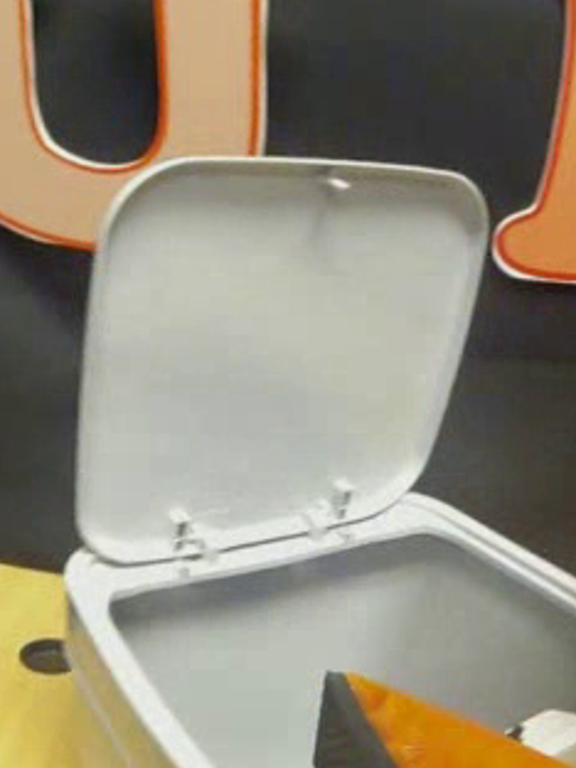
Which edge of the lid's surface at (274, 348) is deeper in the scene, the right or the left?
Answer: The right edge
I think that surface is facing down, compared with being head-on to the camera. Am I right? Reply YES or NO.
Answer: YES
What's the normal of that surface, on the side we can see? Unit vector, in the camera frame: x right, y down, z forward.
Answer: (0.52, 0.43, -0.73)
